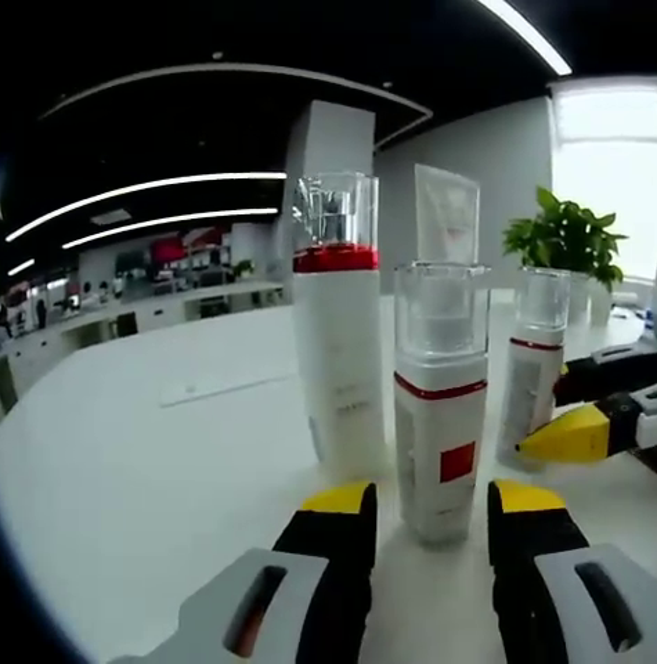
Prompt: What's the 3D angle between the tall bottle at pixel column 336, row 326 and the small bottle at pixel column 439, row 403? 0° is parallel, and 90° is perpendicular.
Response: 2 deg

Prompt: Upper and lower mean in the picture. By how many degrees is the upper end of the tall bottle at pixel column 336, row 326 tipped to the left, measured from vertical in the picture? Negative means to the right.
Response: 4

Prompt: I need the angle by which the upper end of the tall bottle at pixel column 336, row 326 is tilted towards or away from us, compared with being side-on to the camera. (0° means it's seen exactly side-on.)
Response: Towards by 11 deg

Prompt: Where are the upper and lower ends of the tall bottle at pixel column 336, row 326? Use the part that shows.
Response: column 335, row 173 and column 353, row 479

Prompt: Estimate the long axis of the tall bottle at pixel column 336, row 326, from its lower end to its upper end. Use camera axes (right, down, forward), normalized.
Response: x=-0.07, y=-0.98, z=-0.16

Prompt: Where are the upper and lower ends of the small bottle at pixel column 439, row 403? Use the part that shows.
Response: column 444, row 263 and column 432, row 543

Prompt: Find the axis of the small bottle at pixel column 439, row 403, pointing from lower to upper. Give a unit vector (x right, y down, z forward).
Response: x=-0.05, y=-0.98, z=-0.18

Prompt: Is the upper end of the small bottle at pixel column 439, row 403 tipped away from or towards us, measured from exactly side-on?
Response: Towards

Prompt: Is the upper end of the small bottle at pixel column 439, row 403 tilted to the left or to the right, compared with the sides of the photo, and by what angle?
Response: Right by 3 deg

